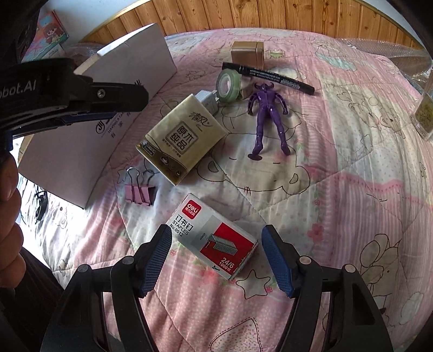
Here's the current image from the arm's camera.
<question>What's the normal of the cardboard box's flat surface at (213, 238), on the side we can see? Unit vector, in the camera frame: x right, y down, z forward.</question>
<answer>(-0.18, -0.43, -0.88)</answer>
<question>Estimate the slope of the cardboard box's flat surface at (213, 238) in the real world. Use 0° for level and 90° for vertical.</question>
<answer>1 degree</answer>
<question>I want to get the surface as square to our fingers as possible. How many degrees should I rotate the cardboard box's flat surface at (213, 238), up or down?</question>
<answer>turn it down by 38 degrees</answer>
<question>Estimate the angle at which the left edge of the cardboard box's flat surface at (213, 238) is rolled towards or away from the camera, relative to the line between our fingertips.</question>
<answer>away from the camera by 11 degrees</answer>
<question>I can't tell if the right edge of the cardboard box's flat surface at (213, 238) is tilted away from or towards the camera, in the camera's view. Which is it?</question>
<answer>towards the camera</answer>
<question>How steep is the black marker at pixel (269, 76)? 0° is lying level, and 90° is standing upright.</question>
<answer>15 degrees</answer>
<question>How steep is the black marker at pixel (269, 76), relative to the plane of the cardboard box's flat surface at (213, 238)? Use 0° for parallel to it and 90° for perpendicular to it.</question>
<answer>15 degrees</answer>
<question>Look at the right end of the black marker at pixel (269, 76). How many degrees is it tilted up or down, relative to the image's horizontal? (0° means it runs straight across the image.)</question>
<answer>down by 16 degrees</answer>
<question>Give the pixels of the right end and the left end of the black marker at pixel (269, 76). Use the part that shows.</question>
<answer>(314, 92) and (222, 66)</answer>
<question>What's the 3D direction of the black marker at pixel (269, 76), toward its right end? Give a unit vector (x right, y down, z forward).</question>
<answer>(0.98, 0.19, -0.01)</answer>
